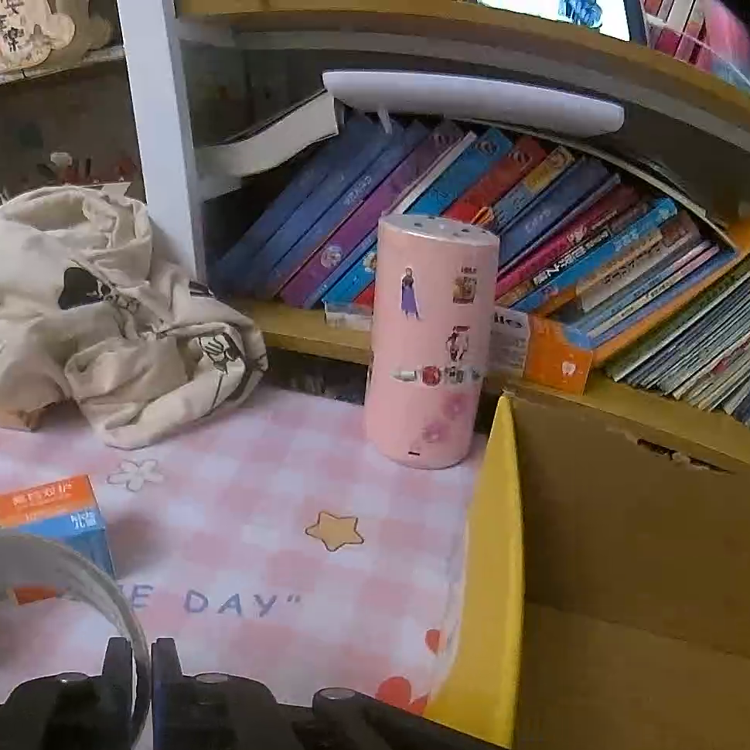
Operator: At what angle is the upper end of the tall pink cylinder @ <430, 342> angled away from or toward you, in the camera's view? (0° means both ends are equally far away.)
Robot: 22 degrees toward
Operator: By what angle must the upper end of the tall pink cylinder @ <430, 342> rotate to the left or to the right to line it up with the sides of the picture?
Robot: Turn it 6 degrees left
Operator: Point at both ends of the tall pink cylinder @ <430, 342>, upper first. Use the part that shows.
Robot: <439, 217> and <411, 467>
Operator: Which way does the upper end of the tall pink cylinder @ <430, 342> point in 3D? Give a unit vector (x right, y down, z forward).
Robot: [0.10, -0.90, -0.42]
